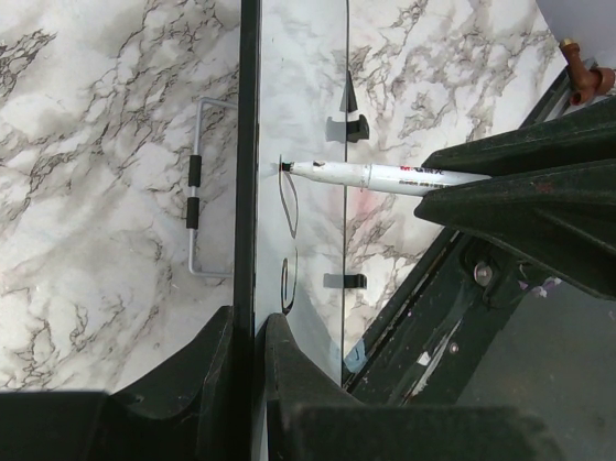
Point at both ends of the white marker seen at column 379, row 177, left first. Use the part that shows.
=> column 281, row 169 and column 488, row 186
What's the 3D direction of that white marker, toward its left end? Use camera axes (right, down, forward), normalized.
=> x=-0.99, y=-0.11, z=0.12
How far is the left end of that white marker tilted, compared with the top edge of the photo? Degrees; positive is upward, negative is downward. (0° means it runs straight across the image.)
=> 5
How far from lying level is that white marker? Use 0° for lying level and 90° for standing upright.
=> 37 deg.
